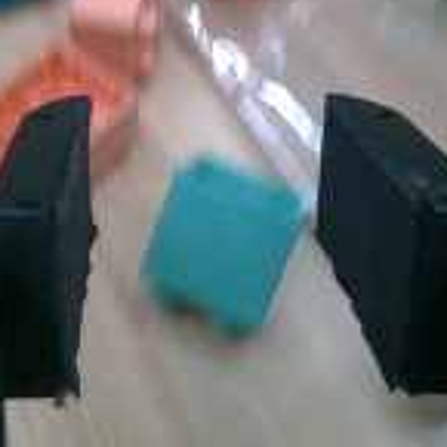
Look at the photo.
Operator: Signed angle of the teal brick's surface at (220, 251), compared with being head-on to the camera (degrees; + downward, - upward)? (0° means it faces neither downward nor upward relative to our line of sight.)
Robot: 16
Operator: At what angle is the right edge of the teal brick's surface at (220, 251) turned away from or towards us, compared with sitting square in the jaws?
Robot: towards us by 16°
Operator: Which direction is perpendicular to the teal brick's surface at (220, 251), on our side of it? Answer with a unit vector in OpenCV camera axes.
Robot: x=-0.17, y=0.24, z=-0.96
